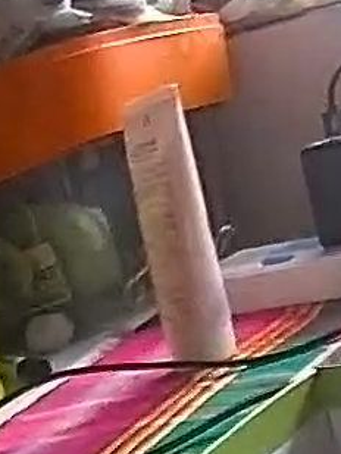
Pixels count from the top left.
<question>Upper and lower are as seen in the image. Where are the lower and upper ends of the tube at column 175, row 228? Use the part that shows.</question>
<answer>column 207, row 367 and column 147, row 91</answer>
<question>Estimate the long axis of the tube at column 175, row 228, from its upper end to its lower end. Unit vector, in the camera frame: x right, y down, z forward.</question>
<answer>[0.26, 0.97, 0.02]</answer>
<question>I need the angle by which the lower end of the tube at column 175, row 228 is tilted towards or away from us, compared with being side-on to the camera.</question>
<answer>away by 2 deg</answer>
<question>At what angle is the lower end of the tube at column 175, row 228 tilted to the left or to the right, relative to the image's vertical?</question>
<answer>right by 12 deg</answer>
